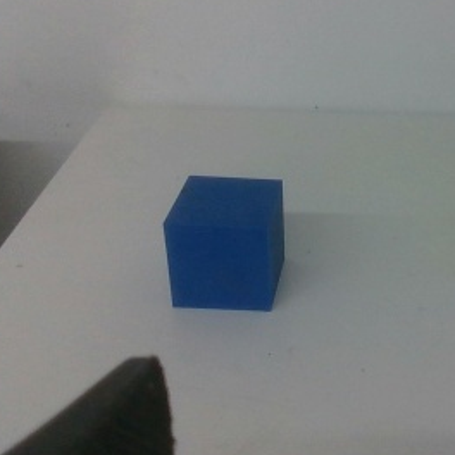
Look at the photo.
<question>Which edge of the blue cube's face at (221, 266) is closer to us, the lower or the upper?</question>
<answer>Upper.</answer>
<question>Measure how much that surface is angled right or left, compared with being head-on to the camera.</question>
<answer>Left by 11 degrees.</answer>
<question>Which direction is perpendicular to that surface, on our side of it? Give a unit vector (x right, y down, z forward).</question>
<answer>(-0.15, 0.60, -0.78)</answer>
